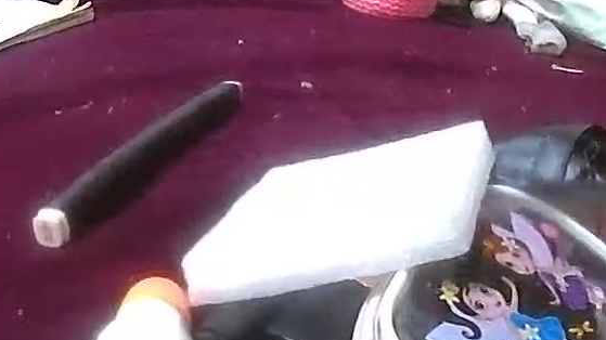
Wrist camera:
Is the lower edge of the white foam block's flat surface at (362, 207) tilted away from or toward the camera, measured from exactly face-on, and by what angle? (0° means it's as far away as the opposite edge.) 59° toward
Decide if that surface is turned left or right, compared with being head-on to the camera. left
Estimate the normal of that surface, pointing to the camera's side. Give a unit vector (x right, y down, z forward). [-0.32, -0.85, -0.42]
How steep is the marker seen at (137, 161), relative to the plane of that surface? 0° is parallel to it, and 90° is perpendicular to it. 8°
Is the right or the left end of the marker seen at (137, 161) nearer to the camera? left
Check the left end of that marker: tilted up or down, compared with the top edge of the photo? down
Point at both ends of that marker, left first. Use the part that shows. (39, 243) and (242, 86)
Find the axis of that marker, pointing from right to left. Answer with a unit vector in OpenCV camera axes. [-0.36, 0.39, -0.85]
